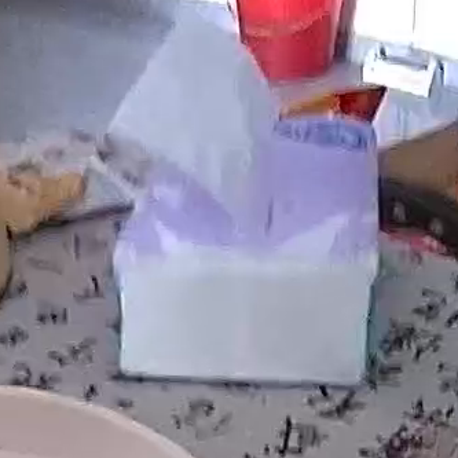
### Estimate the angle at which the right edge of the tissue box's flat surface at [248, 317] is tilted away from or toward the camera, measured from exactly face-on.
Toward by 7 degrees

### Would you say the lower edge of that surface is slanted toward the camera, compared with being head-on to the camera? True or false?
False

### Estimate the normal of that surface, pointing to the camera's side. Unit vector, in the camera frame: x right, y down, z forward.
[-0.12, 0.43, -0.90]

